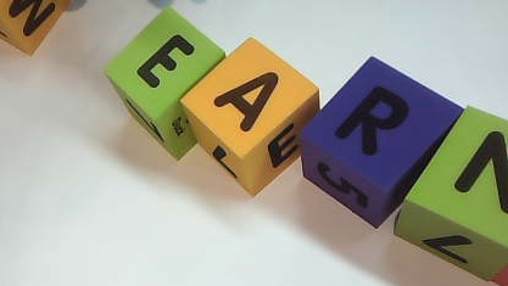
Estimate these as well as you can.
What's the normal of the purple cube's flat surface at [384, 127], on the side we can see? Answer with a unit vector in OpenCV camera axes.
(-0.15, -0.43, -0.89)
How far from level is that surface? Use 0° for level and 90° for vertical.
1°
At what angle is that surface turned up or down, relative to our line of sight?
up by 27°
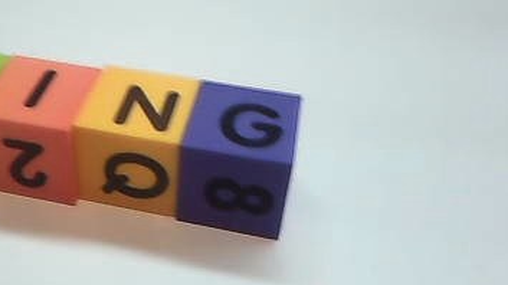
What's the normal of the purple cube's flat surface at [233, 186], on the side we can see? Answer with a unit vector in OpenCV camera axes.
(-0.11, 0.64, -0.76)
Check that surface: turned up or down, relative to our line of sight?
down
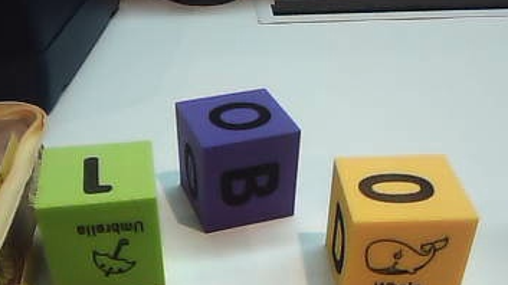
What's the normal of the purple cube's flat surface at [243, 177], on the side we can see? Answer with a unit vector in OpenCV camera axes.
(0.33, 0.46, -0.82)
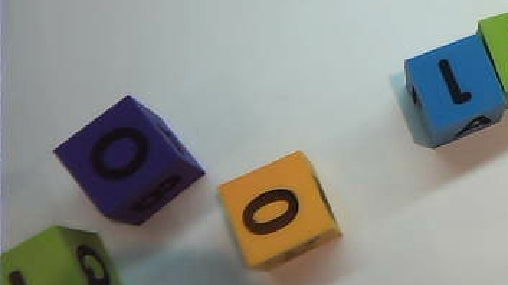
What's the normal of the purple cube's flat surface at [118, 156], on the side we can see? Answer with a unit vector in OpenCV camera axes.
(-0.22, -0.20, -0.96)
